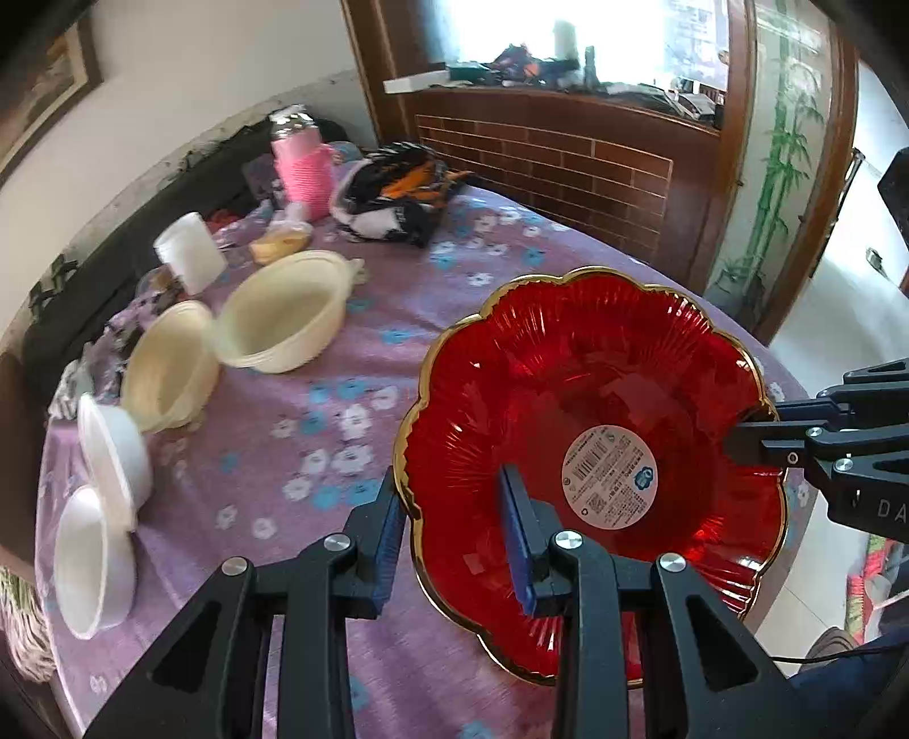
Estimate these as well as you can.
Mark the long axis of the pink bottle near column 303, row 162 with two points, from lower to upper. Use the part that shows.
column 323, row 216 and column 285, row 107

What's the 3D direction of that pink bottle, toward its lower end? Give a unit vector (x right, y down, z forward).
(0.21, 0.75, 0.63)

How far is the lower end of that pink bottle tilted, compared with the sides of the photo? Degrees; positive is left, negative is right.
-19

